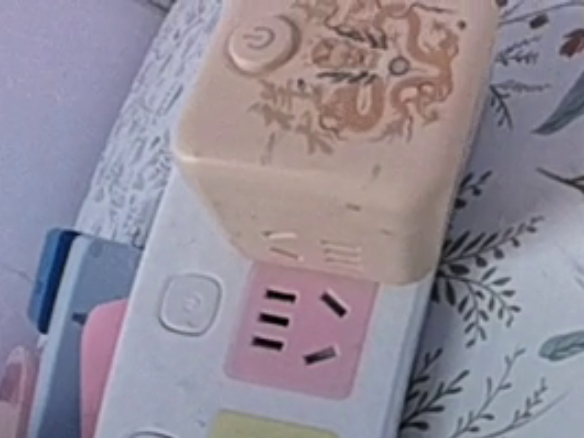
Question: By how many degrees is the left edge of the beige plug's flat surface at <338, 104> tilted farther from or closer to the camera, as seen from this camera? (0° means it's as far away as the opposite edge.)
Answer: 7 degrees farther

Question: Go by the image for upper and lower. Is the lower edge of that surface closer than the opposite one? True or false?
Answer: True

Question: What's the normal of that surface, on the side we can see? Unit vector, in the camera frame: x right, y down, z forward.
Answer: x=-0.18, y=-0.30, z=-0.94

